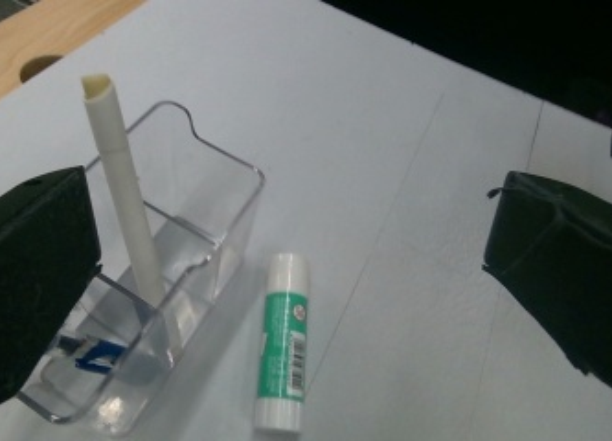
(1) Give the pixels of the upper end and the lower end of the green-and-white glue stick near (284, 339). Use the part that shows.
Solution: (291, 254) and (275, 433)
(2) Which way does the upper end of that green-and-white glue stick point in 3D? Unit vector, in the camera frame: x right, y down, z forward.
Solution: [0.06, -0.84, 0.54]
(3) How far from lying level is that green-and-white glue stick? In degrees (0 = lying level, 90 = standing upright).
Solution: 0 degrees.
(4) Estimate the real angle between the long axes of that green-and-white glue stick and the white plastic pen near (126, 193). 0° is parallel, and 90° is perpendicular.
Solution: 65 degrees.
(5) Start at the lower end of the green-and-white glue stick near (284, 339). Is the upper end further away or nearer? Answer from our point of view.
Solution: Further away.
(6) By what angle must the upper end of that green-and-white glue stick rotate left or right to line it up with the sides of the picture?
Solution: Turn it left by 5 degrees.
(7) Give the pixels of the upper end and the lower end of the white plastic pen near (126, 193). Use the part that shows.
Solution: (93, 75) and (157, 303)
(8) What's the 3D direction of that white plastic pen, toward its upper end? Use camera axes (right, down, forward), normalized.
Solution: [-0.01, -0.85, -0.53]
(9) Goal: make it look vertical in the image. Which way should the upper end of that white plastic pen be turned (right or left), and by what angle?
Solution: Turn it right by 15 degrees.
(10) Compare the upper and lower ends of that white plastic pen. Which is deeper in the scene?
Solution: Lower.
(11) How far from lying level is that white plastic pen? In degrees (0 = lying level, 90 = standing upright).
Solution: 61 degrees.
